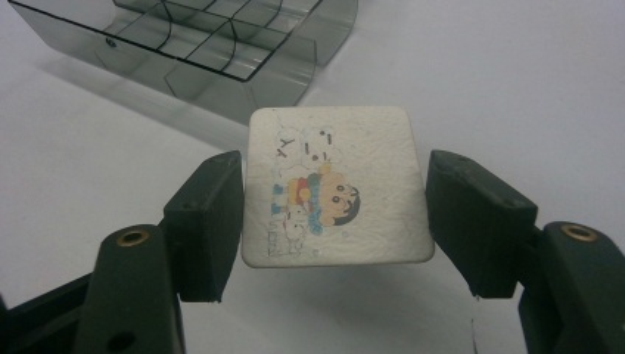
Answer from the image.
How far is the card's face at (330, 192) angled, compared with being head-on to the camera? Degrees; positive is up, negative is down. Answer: 21
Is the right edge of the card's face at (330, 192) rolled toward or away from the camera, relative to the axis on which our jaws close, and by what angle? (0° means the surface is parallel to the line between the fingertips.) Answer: Toward by 2 deg.
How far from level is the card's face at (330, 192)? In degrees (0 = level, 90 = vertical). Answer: 8 deg.
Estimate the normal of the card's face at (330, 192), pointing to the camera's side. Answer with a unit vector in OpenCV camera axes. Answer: x=-0.02, y=-0.40, z=-0.92
